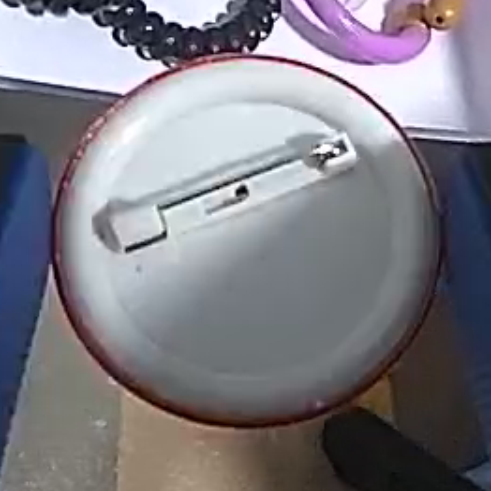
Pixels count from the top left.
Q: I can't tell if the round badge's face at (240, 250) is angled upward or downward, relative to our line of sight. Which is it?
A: Upward.
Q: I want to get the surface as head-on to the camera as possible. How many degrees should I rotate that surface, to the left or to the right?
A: Turn it to the right by 2 degrees.
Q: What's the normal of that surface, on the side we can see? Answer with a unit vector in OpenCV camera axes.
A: [-0.02, -0.18, -0.98]
